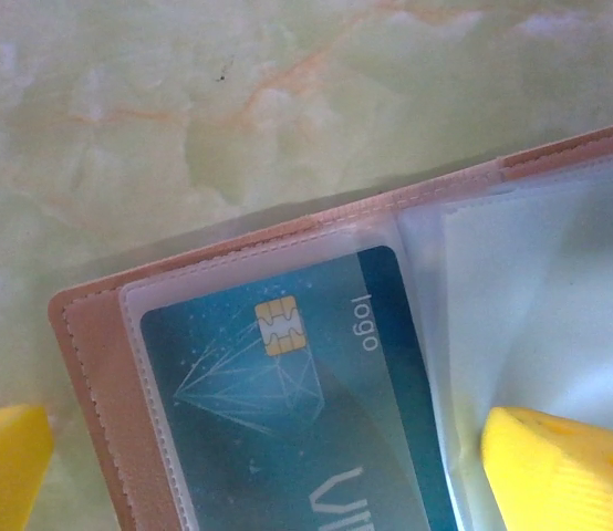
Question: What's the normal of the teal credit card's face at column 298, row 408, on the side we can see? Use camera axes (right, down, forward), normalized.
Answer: [0.13, 0.01, -0.99]

